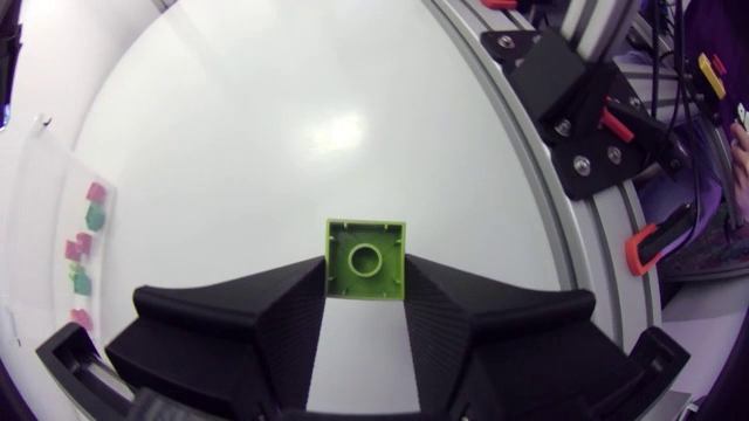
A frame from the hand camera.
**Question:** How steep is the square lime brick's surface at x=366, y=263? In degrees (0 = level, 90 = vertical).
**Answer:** 10°

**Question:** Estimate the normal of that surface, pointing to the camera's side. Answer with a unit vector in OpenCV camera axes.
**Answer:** x=0.01, y=-0.19, z=-0.98

